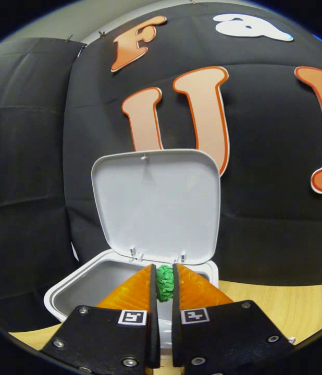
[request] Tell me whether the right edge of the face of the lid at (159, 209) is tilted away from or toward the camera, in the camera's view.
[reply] Toward.
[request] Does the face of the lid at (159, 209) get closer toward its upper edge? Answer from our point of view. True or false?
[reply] True.
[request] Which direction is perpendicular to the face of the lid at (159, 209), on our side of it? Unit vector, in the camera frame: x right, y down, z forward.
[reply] [-0.26, 0.24, -0.93]
